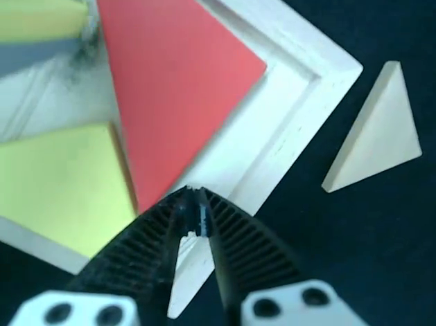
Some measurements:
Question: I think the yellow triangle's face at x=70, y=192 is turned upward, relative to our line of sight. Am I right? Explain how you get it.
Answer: Normal (right, down, forward): x=0.02, y=0.34, z=-0.94
Result: No

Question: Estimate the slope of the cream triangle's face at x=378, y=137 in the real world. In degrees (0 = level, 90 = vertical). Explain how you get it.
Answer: Normal (right, down, forward): x=0.03, y=0.32, z=-0.95
Up: x=0.03, y=0.34, z=-0.94
Result: 1 degree

